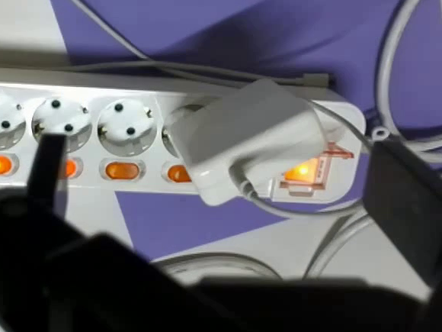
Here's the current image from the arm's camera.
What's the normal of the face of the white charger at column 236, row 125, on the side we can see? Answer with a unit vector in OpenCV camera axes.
(-0.38, -0.78, -0.49)

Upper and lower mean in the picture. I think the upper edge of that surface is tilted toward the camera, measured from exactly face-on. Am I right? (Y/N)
N

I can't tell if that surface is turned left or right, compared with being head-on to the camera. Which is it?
left

